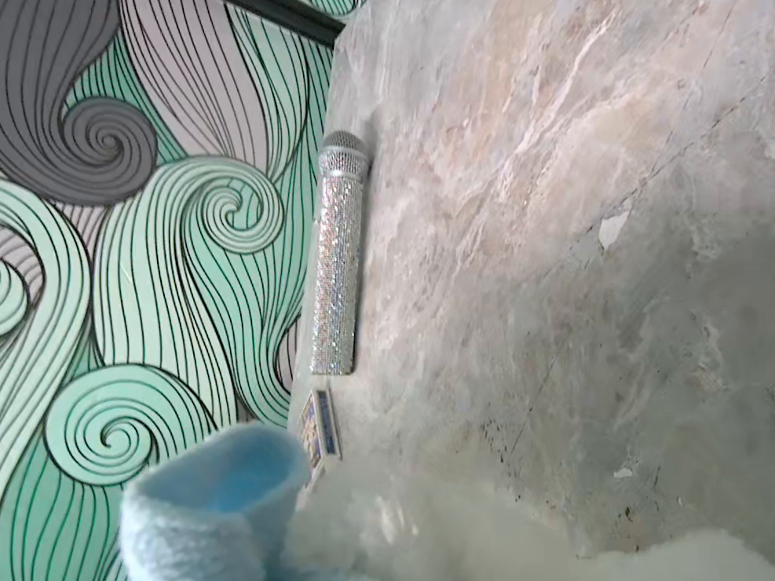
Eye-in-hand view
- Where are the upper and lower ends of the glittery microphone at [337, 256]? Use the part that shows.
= [341, 131] and [333, 374]
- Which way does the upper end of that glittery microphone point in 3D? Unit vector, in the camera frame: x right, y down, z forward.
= x=0.04, y=-0.99, z=0.16
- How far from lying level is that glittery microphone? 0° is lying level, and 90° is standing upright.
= 4 degrees
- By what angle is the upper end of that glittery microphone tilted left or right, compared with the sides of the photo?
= right by 2 degrees
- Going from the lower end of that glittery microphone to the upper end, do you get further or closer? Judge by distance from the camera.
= further
